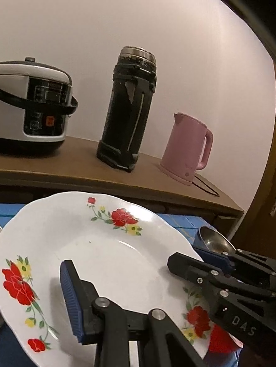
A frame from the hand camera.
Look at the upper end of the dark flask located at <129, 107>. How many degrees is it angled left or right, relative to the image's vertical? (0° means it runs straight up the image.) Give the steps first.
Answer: Ends: upper <136, 47>; lower <115, 167>
Result: 10 degrees right
